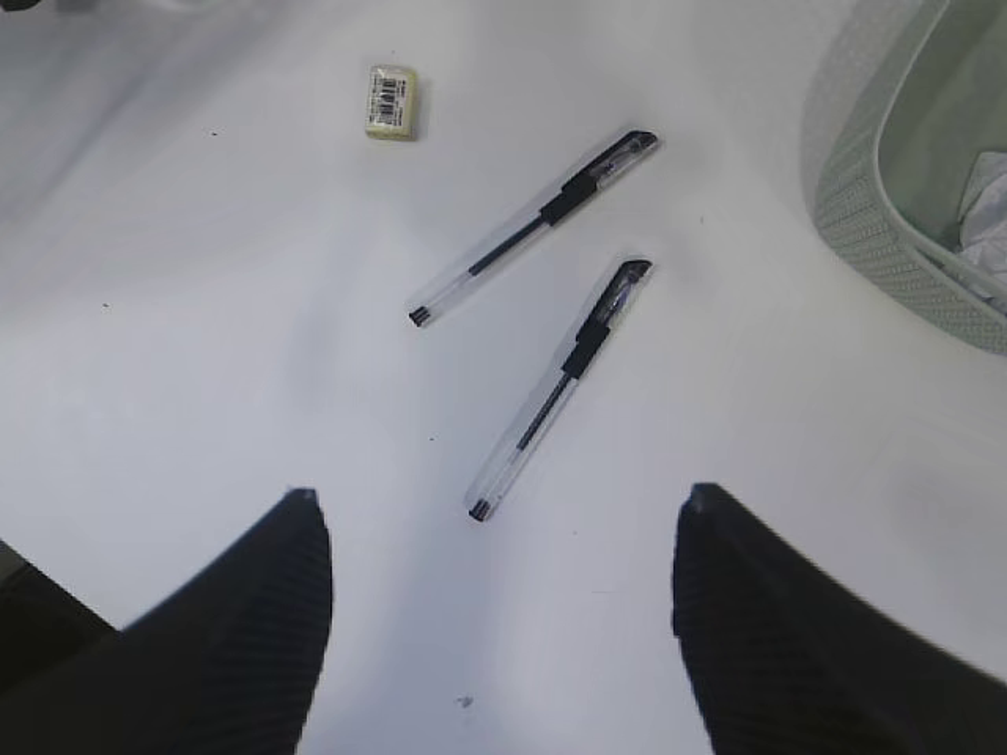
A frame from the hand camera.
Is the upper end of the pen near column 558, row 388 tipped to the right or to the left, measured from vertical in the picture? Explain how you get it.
Ends: upper column 645, row 259; lower column 472, row 517
Result: To the right.

